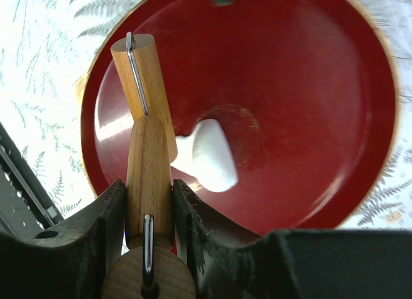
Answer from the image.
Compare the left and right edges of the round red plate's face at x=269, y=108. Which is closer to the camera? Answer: Left
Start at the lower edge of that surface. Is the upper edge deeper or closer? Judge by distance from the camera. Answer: Closer
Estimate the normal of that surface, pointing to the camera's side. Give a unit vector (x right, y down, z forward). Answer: [0.10, 0.32, -0.94]
